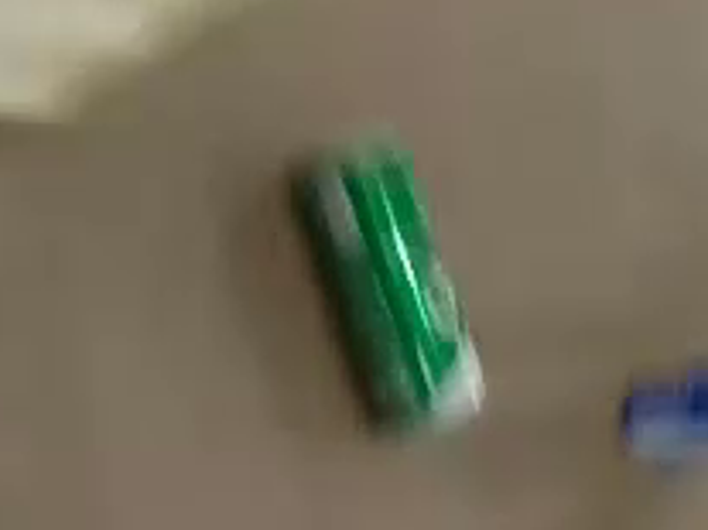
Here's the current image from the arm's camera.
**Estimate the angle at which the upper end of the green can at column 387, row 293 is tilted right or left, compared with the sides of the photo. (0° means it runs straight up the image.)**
20° left.

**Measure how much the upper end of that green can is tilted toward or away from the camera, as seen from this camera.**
2° away.

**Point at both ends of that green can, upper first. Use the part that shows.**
column 339, row 152 and column 439, row 432

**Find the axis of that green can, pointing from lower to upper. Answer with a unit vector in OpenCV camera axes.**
x=-0.34, y=-0.94, z=0.06

